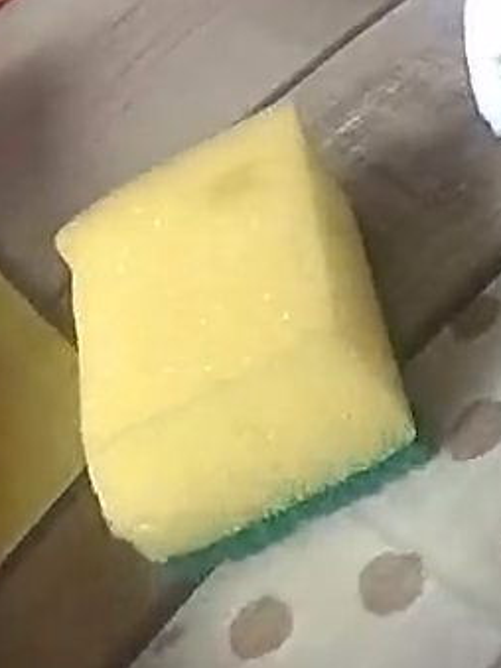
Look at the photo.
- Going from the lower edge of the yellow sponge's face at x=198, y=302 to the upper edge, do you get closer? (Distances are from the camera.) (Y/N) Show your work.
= Normal (right, down, forward): (-0.45, -0.62, -0.65)
Result: N
